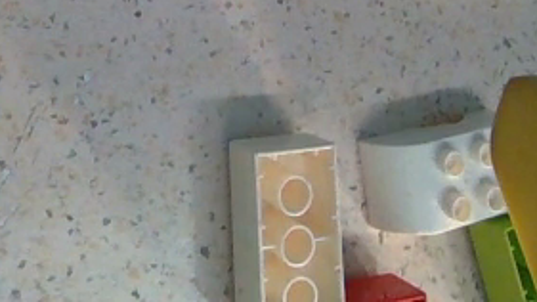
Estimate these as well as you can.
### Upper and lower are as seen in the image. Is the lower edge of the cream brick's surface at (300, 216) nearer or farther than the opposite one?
Farther

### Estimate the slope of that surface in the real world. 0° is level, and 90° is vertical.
3 degrees

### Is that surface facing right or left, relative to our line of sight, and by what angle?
29 degrees right

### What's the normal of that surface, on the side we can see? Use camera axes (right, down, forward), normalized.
[0.44, 0.22, -0.87]

